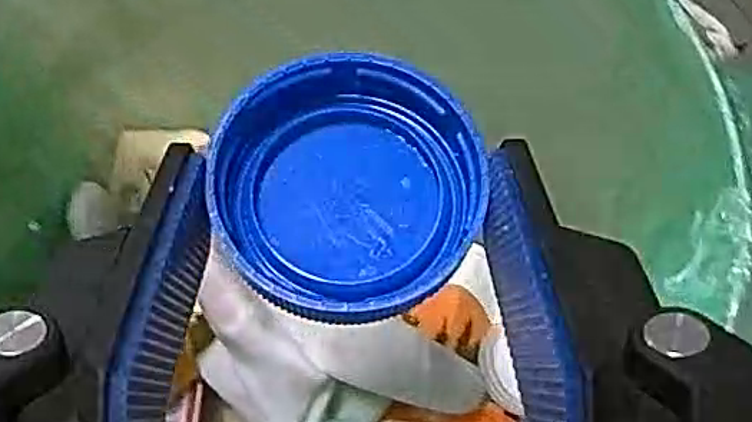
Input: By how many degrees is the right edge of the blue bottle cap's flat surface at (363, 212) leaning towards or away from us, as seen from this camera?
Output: 3° towards us
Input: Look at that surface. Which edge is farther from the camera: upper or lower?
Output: The upper edge
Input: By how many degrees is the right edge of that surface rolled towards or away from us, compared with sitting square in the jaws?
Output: 4° towards us
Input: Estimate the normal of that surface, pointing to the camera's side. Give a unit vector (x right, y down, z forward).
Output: [-0.03, -0.42, -0.91]
